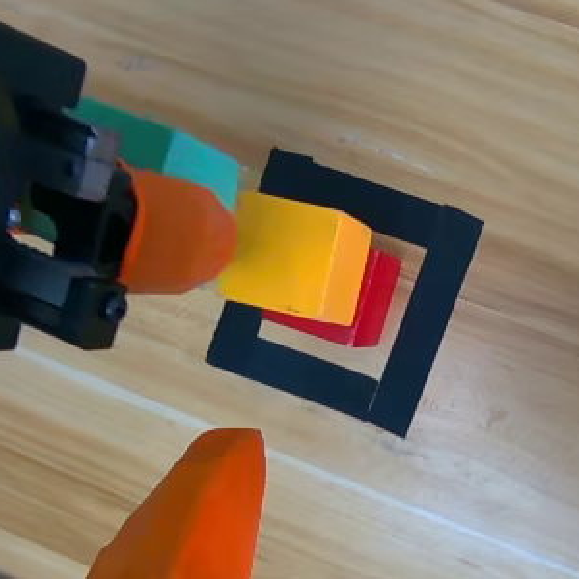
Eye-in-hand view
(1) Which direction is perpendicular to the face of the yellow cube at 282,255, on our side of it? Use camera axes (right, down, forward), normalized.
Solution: [-0.38, -0.08, -0.92]
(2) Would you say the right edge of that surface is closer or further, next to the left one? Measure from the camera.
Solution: Closer.
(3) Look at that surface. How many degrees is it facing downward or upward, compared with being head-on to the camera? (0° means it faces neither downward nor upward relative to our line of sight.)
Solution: Up by 7°.
